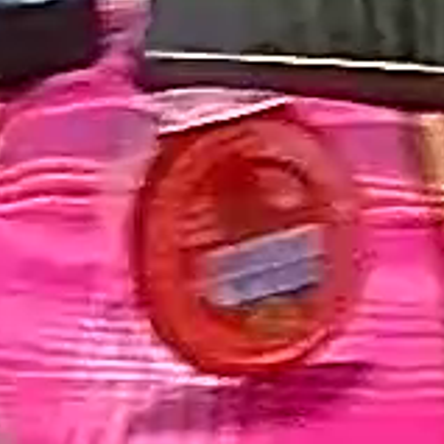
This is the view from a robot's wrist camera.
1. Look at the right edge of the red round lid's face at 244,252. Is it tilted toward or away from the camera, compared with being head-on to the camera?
Away from the camera
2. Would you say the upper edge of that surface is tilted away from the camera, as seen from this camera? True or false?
False
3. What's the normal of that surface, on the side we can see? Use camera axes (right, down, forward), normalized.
x=0.44, y=0.13, z=-0.89
